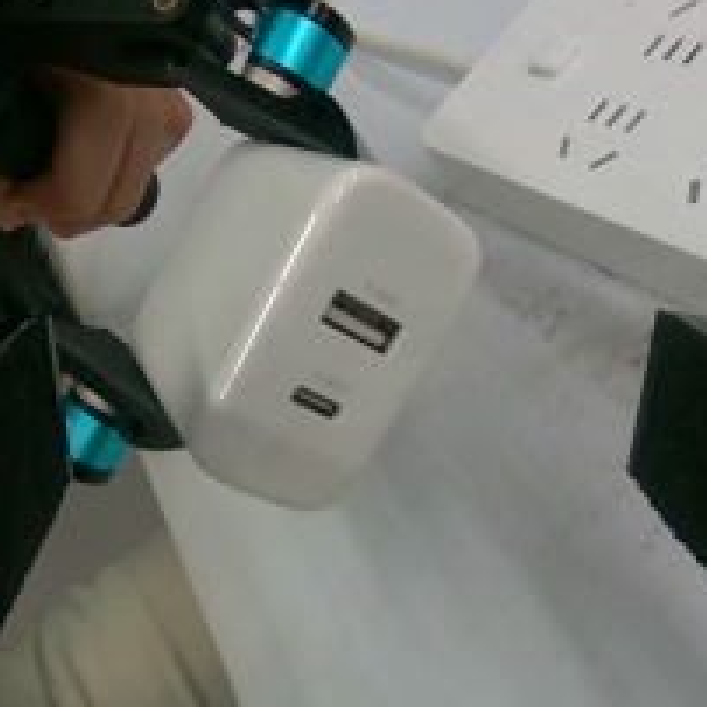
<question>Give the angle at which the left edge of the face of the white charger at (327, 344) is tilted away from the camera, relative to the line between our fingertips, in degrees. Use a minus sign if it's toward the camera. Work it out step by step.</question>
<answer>Normal (right, down, forward): (0.20, 0.25, -0.95)
Line between the fingertips: (1.00, 0.01, 0.09)
Result: -7</answer>
